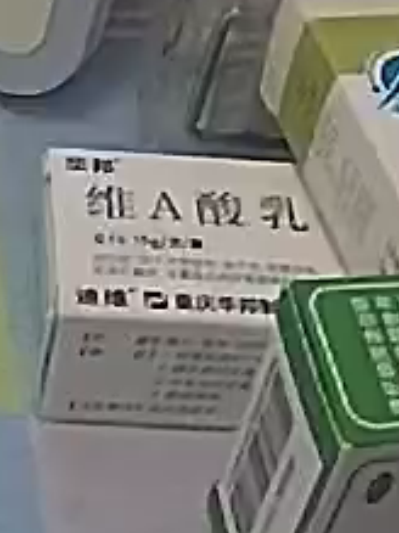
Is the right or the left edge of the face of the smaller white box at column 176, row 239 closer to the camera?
left

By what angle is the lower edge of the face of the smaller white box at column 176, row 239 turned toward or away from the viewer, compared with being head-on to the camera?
44 degrees toward

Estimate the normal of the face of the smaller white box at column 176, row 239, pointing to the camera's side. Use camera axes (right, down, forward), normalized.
x=0.19, y=-0.67, z=-0.72

